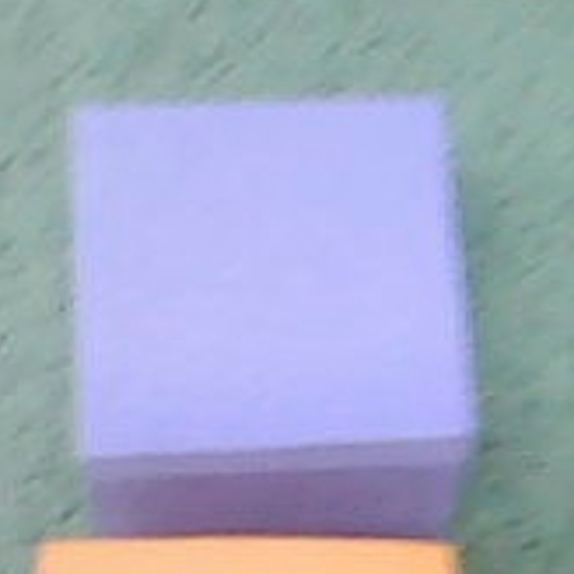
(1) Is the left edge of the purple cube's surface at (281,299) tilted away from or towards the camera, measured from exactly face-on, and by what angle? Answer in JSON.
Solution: {"direction": "none", "degrees": 0}
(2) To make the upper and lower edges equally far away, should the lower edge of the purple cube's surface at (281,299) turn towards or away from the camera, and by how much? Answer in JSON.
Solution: {"turn": "away", "degrees": 26}
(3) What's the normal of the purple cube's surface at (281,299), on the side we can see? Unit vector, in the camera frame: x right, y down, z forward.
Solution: (0.01, -0.44, -0.90)
